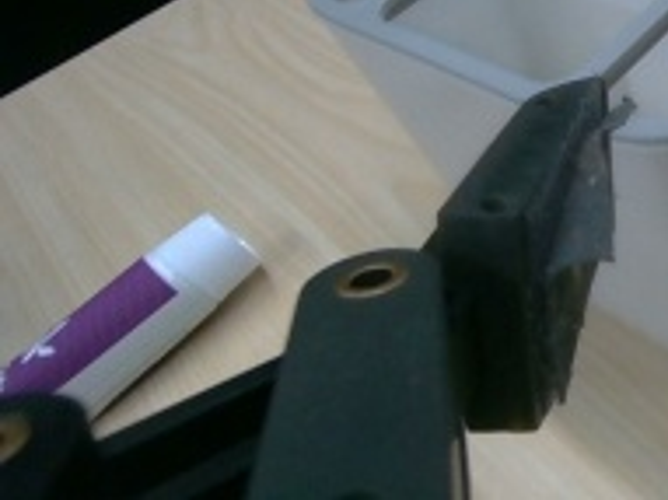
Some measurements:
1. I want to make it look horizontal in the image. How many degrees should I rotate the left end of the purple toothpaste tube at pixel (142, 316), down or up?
Turn it up by 40°.
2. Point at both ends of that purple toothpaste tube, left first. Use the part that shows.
(28, 410) and (235, 237)
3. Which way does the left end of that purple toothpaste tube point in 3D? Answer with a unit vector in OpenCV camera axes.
x=-0.70, y=0.71, z=-0.02
